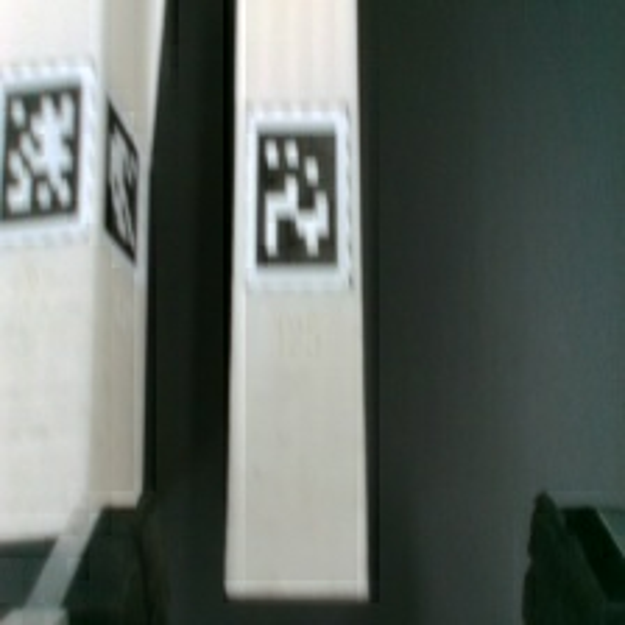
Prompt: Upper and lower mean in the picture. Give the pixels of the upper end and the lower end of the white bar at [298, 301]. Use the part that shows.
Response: [296, 0] and [300, 600]

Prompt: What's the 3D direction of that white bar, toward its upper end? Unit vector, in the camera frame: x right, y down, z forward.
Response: x=-0.02, y=-0.97, z=0.24

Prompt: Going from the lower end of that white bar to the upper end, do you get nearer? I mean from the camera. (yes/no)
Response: No

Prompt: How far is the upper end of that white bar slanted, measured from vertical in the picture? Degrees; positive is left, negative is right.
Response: 0

